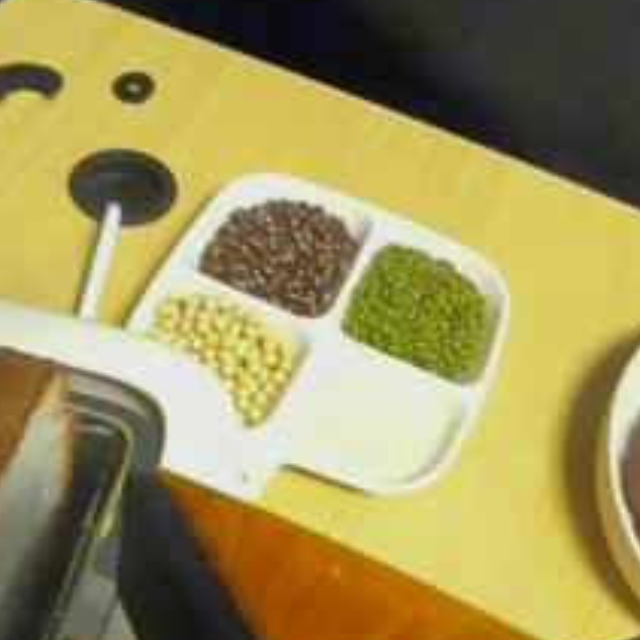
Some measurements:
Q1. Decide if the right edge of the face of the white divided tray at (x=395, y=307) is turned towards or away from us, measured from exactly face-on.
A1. Away

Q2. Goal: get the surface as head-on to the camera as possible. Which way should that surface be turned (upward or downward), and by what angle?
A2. Turn it 37 degrees down

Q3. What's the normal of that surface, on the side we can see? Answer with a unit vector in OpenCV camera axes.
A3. x=0.26, y=-0.55, z=-0.79

